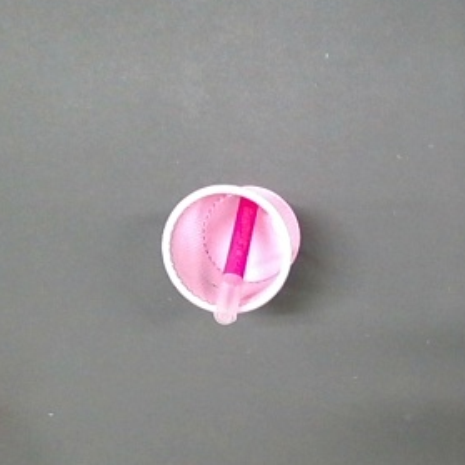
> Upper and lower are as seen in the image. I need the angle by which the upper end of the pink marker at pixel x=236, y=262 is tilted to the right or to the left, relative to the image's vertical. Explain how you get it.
Ends: upper x=249, y=198; lower x=222, y=324
Result: 12 degrees right
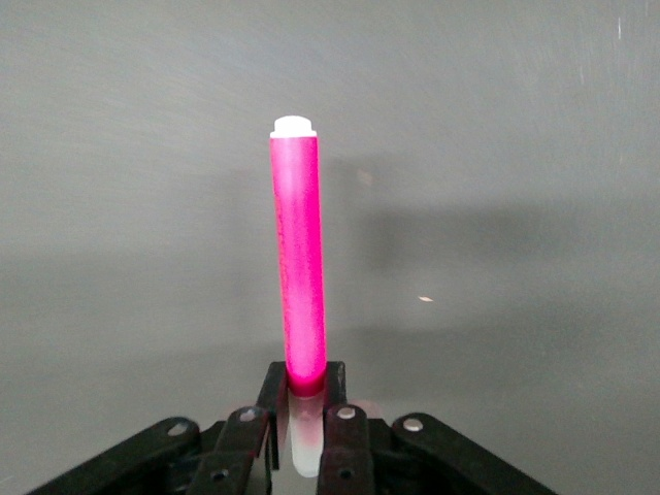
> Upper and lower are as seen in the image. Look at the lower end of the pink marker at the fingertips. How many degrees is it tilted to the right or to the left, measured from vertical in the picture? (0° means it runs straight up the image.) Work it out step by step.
Ends: lower x=307, y=396; upper x=292, y=115
Result: 3 degrees right
